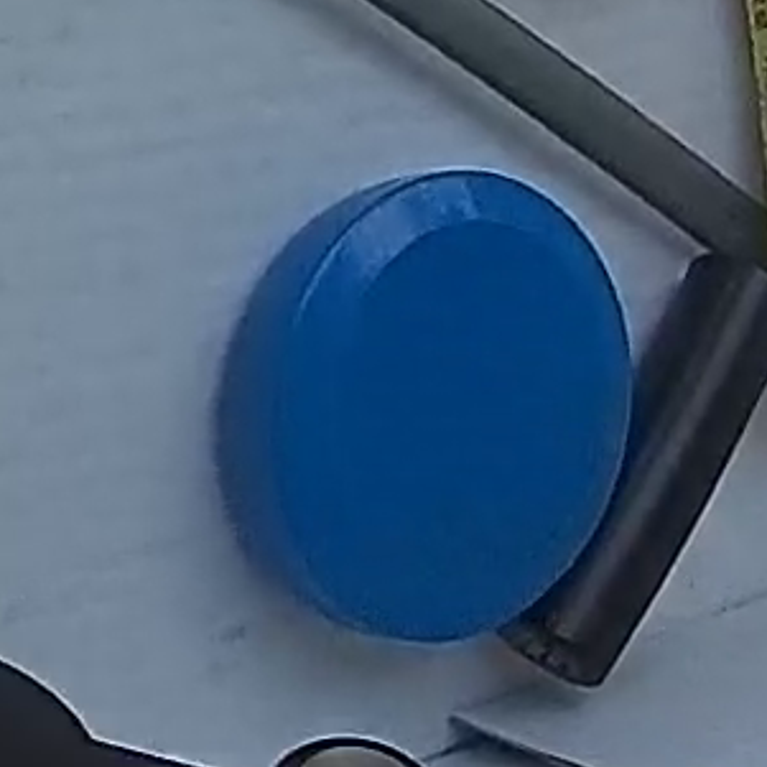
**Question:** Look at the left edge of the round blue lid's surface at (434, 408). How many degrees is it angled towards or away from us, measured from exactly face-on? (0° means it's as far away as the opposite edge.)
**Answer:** 34 degrees towards us

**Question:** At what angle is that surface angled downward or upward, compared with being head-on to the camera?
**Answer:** 6 degrees downward

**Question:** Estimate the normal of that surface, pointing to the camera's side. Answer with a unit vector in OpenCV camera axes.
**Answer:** (0.54, 0.08, -0.84)

